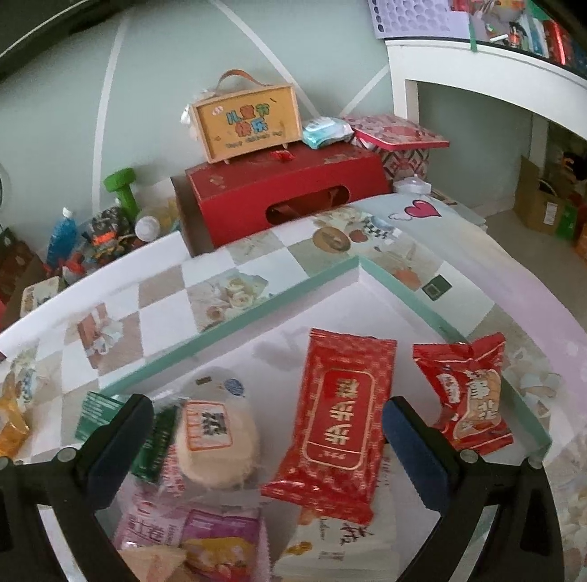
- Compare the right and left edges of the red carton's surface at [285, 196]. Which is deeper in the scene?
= Right.
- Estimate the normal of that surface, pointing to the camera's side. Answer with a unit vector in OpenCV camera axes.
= [0.34, 0.28, -0.90]
